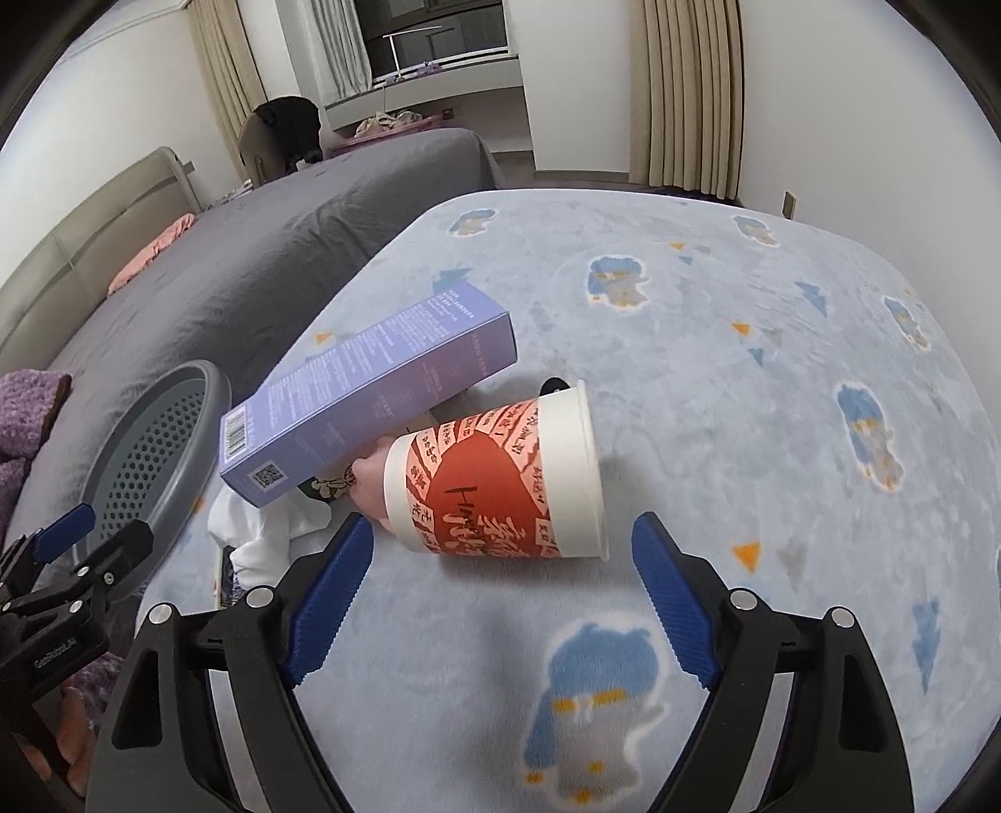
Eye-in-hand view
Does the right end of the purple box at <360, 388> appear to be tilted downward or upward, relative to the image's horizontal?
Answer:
upward
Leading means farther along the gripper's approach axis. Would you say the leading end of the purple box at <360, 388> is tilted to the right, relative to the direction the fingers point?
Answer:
yep
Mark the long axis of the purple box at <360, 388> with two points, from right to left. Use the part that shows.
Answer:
<506, 310> and <222, 478>
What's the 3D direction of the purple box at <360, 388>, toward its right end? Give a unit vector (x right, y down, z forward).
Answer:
(0.83, -0.49, 0.25)
